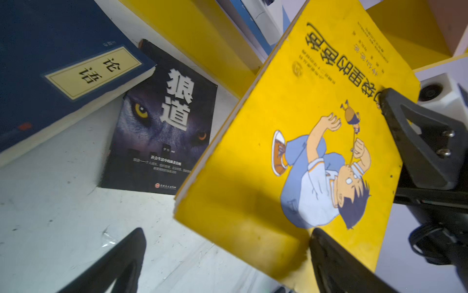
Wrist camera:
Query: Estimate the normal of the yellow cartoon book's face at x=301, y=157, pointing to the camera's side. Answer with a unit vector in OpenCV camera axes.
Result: [0.40, -0.10, -0.91]
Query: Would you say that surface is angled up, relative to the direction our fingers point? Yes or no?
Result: Yes.
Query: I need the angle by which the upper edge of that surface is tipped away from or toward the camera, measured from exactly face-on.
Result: 4 degrees away.
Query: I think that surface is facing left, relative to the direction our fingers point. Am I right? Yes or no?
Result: No.
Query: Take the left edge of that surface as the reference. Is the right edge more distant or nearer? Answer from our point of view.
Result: More distant.
